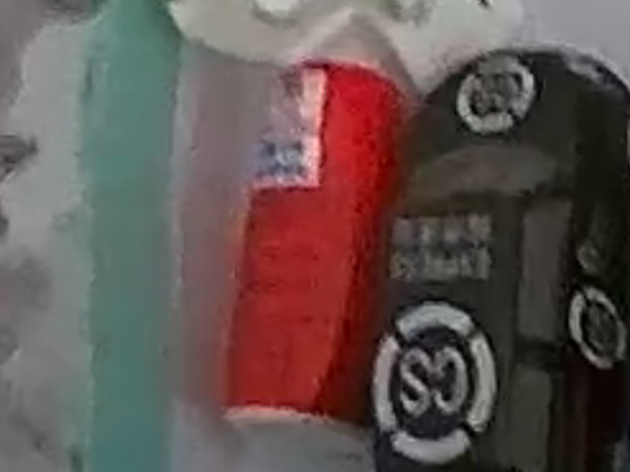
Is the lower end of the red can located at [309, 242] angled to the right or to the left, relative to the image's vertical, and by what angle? 8 degrees left
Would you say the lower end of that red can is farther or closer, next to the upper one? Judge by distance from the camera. closer
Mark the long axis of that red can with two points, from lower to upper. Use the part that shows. [286, 427] and [341, 59]
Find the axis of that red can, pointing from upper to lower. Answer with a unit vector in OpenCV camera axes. (-0.18, 0.95, -0.26)
